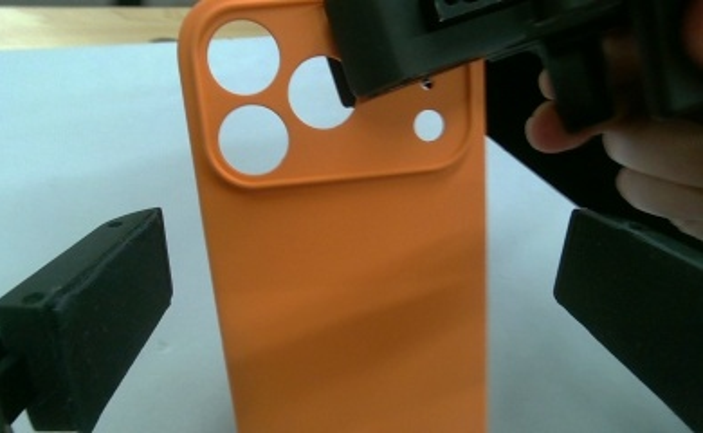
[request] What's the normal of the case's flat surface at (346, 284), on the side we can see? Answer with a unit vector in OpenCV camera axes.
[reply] x=0.20, y=0.17, z=-0.97
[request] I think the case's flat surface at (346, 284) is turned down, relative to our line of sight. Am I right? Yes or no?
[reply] Yes.
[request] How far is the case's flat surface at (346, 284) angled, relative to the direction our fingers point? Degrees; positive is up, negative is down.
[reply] 8
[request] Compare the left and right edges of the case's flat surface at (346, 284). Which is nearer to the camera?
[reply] The left edge.
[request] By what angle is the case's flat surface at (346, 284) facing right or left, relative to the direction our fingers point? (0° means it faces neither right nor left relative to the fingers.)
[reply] Right by 7 degrees.
